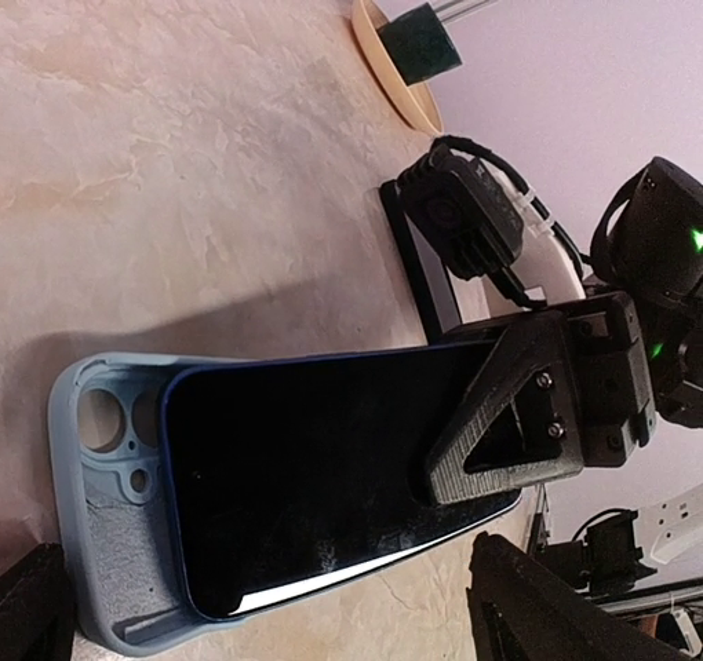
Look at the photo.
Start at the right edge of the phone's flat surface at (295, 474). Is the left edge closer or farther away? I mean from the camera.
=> Closer.
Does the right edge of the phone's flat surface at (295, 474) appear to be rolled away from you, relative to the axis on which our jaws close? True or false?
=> True.
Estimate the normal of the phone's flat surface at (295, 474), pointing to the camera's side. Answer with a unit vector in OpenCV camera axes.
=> (0.58, -0.21, -0.79)
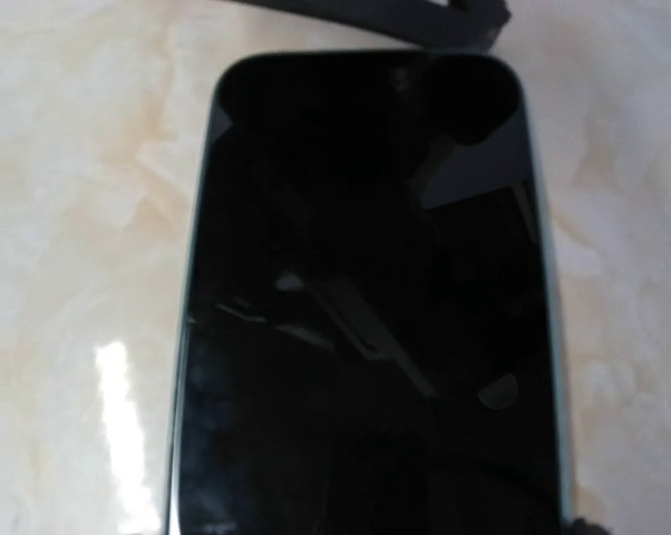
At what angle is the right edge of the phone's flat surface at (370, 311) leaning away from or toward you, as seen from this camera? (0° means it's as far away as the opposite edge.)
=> Toward by 1 degree.
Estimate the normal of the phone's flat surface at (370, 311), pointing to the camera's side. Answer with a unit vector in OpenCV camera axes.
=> (-0.07, -0.34, -0.94)
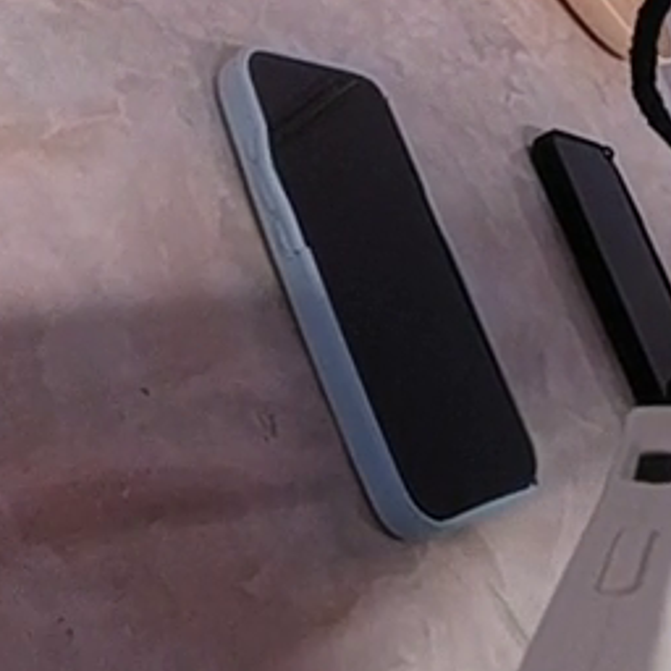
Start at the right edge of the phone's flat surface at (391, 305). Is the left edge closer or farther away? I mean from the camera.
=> Closer.
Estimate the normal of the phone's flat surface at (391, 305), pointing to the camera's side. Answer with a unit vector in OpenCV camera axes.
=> (0.67, -0.42, -0.61)
